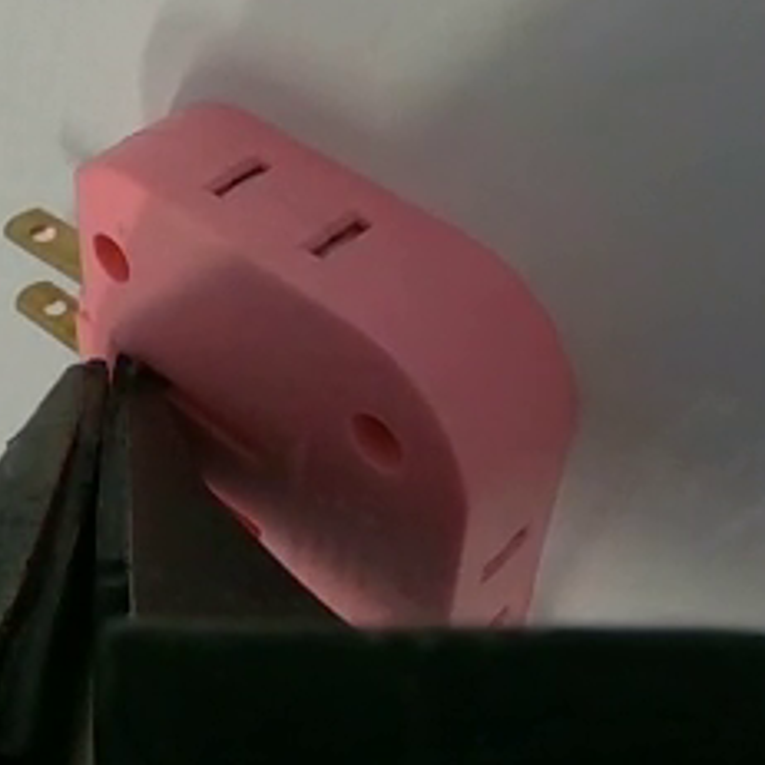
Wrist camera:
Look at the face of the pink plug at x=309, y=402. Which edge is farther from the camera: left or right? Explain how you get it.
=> Normal (right, down, forward): [-0.65, 0.49, -0.59]
Result: The left edge.
